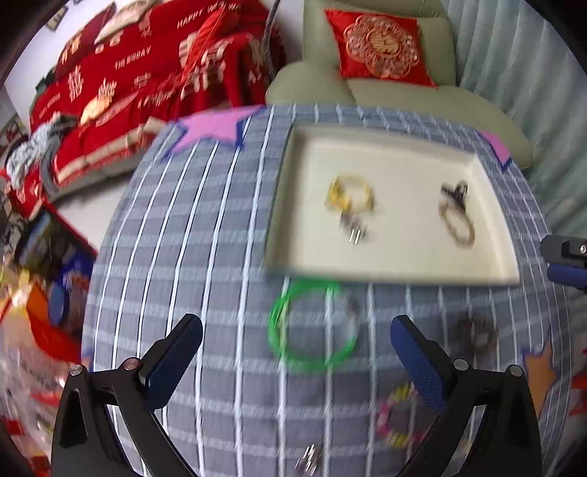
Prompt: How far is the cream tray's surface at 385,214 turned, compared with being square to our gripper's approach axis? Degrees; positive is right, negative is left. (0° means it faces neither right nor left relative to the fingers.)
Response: -5

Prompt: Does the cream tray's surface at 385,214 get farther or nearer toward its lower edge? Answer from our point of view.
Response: nearer

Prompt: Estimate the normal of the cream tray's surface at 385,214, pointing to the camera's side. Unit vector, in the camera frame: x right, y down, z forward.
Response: x=-0.06, y=-0.48, z=-0.87

